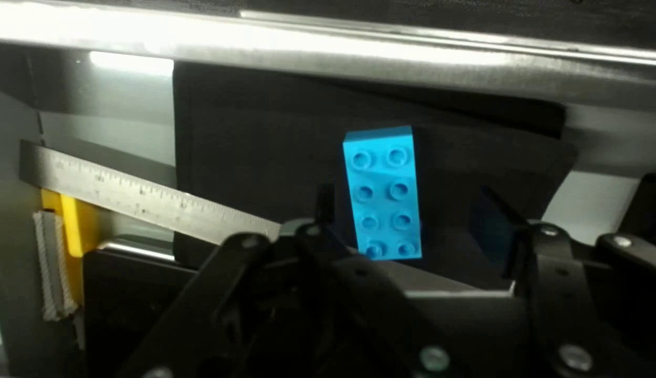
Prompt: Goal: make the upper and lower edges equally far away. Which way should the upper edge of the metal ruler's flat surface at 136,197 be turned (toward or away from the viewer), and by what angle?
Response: turn it 14° away from the viewer

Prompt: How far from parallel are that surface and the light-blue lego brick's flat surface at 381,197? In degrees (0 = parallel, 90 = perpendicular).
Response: 9°

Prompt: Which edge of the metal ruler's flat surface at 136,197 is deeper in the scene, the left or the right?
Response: left

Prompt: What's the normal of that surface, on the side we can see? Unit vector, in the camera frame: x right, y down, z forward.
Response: x=-0.14, y=0.19, z=-0.97

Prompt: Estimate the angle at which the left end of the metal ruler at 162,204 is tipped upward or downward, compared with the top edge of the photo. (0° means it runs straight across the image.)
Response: 16° up

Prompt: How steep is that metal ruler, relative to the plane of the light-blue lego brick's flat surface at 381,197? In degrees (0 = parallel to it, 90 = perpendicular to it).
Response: 2°

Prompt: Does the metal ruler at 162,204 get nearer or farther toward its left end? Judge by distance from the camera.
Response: farther

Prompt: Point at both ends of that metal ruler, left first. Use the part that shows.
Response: 11,161 and 279,237

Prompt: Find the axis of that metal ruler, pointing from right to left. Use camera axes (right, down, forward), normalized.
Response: x=-0.96, y=-0.27, z=0.07

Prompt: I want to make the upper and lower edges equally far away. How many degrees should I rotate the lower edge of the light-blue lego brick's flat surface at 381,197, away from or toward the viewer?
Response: turn it 21° toward the viewer

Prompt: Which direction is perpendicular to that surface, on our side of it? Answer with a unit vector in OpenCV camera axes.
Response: x=-0.13, y=0.34, z=-0.93

